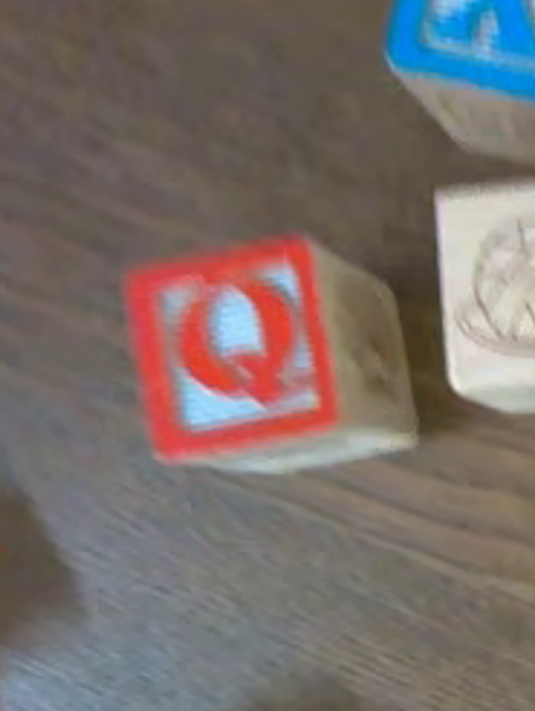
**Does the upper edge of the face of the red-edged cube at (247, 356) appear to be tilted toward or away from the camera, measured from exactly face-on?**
Away

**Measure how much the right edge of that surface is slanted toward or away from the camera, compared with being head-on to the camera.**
Toward by 30 deg

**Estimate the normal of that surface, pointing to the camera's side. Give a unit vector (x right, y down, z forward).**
(-0.48, -0.15, -0.87)

